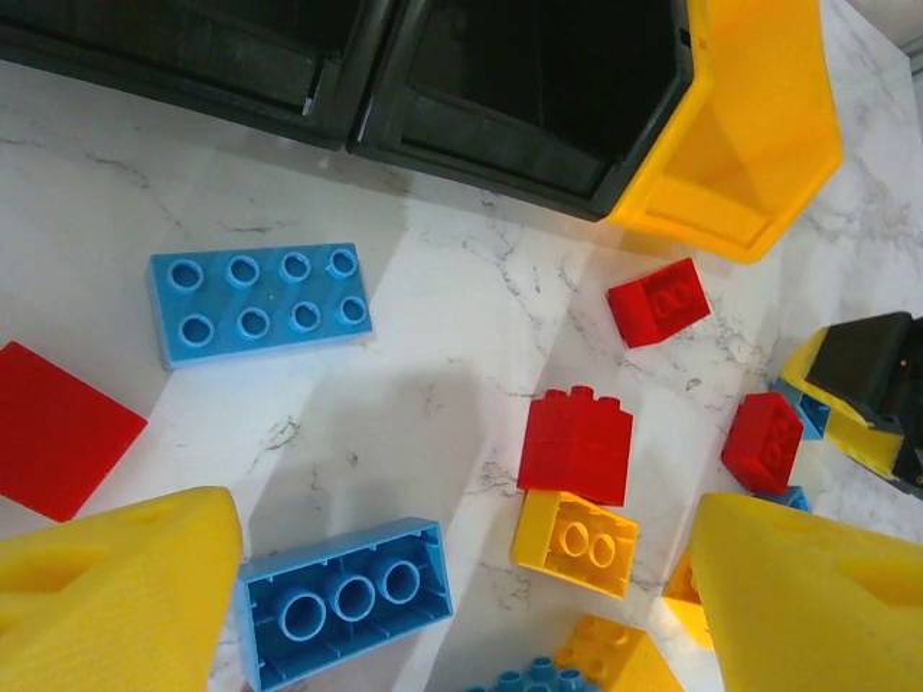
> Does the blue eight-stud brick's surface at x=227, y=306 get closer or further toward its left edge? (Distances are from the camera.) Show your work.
Normal (right, down, forward): x=0.54, y=-0.17, z=-0.82
Result: Closer
